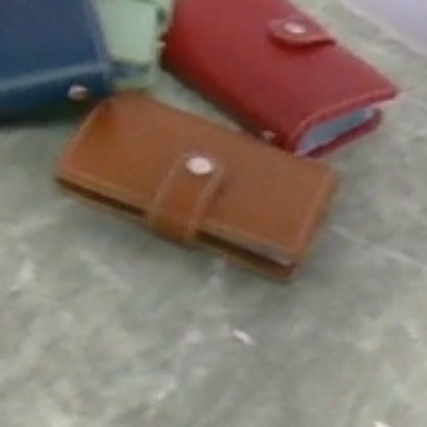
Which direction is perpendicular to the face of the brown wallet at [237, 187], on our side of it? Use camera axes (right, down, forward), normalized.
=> x=0.12, y=-0.74, z=-0.66
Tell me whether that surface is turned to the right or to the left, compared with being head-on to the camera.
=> Right.
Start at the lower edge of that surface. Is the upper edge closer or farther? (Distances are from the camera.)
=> Farther.
